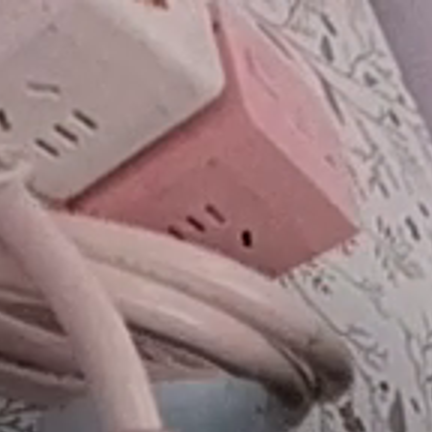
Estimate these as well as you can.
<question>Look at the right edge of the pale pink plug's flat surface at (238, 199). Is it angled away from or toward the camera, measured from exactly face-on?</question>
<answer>away</answer>
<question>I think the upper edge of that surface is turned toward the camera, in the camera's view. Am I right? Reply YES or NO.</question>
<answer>YES</answer>
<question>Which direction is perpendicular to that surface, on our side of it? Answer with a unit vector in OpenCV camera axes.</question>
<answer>x=0.11, y=0.57, z=-0.81</answer>
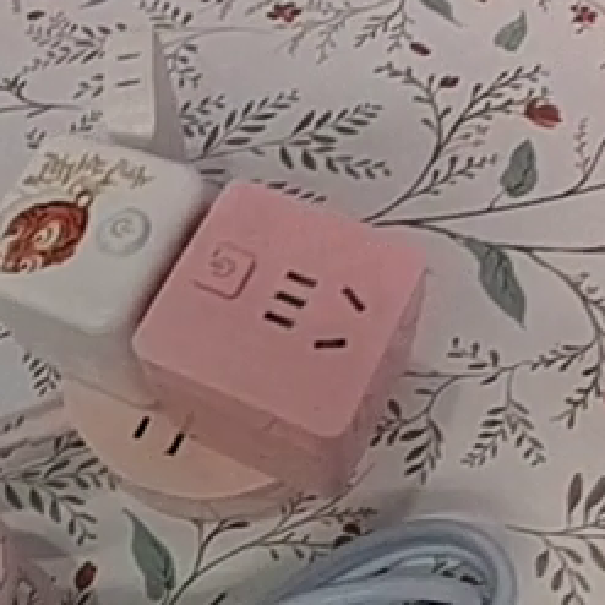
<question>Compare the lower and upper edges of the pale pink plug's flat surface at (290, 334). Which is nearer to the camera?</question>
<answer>lower</answer>
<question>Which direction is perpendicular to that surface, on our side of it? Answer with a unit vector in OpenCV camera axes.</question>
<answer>x=-0.02, y=-0.45, z=-0.89</answer>
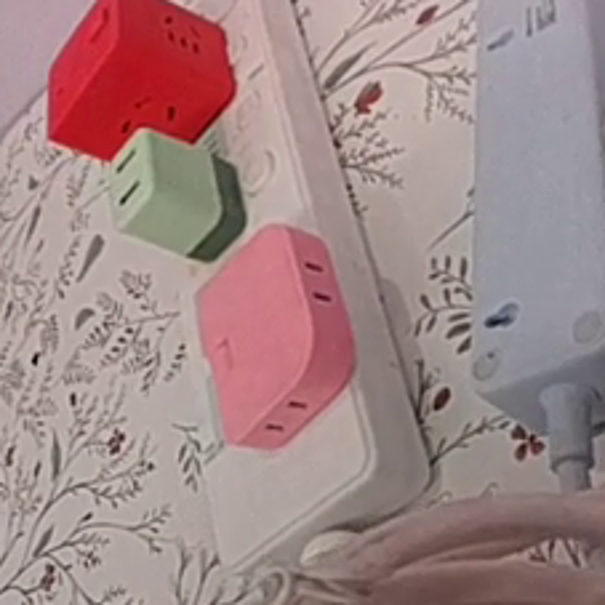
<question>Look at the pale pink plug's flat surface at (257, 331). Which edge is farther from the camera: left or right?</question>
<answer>left</answer>
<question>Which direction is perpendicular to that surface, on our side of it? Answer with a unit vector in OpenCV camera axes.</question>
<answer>x=-0.80, y=-0.22, z=-0.56</answer>
